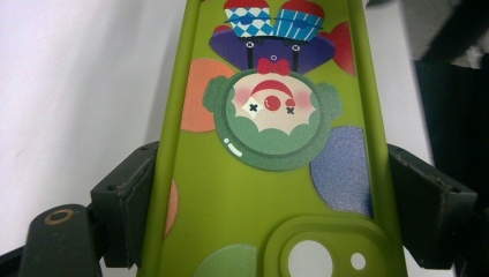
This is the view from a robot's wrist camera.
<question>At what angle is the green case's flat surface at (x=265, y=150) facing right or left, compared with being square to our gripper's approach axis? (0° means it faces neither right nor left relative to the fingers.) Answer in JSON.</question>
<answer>{"direction": "right", "degrees": 1}</answer>
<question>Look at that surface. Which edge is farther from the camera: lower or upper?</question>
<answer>Upper</answer>
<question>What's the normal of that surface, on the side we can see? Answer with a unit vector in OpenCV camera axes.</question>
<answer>[0.01, -0.33, -0.94]</answer>
